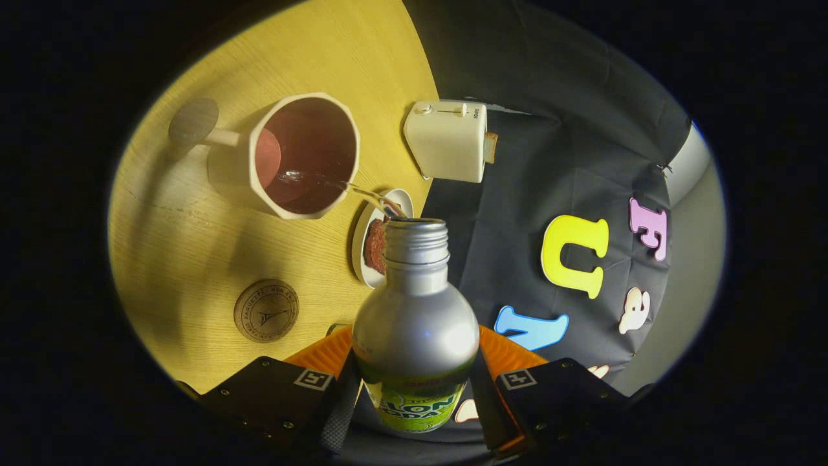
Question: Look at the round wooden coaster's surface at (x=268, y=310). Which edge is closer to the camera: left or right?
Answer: Left

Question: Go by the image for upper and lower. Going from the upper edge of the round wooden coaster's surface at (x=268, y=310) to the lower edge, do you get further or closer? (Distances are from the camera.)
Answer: Further

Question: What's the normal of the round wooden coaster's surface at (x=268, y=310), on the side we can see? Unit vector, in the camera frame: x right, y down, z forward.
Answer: (0.94, 0.11, -0.33)

